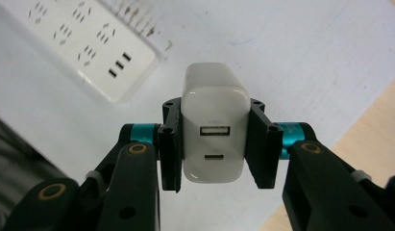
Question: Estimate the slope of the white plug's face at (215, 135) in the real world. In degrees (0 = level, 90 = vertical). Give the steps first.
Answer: Normal (right, down, forward): x=0.03, y=0.33, z=-0.94
Up: x=0.04, y=0.03, z=-1.00
Result: 17 deg

